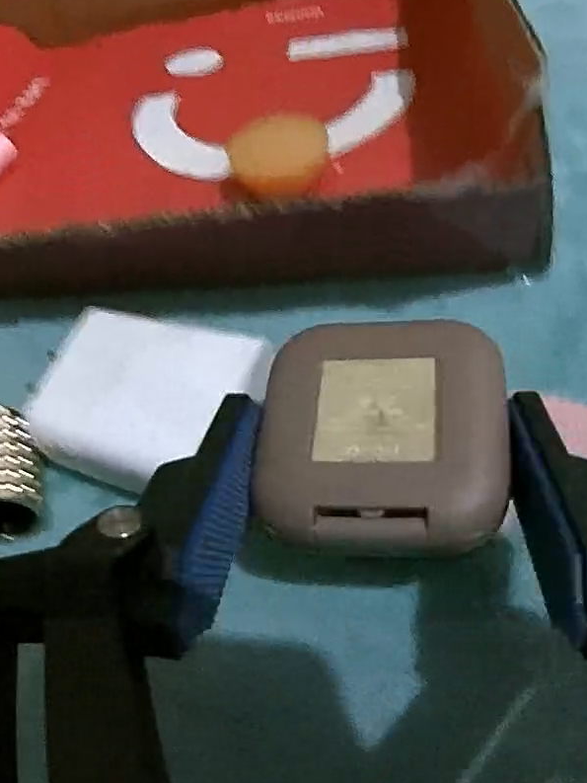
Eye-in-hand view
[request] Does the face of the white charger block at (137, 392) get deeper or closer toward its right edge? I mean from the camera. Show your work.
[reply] Normal (right, down, forward): x=-0.21, y=-0.52, z=-0.82
Result: closer
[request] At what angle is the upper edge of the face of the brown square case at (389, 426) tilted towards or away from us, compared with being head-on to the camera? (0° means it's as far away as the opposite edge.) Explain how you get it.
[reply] Normal (right, down, forward): x=-0.24, y=-0.52, z=-0.82
Result: 28 degrees away from us
